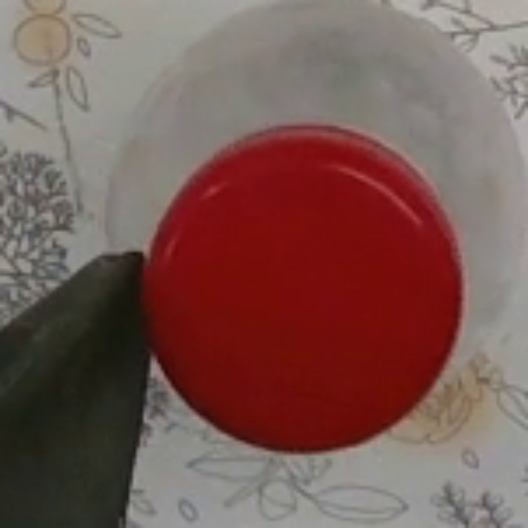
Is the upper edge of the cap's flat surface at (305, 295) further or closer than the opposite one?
closer
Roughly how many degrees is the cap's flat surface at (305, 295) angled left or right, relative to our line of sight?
5° left
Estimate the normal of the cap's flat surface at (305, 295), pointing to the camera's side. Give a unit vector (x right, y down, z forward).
x=-0.11, y=0.13, z=-0.99
